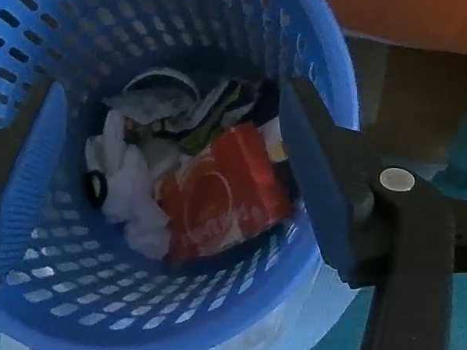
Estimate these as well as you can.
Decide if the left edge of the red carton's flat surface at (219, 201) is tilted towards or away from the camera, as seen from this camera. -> Away.
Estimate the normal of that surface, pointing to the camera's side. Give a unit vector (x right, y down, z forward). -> x=-0.76, y=0.15, z=-0.63
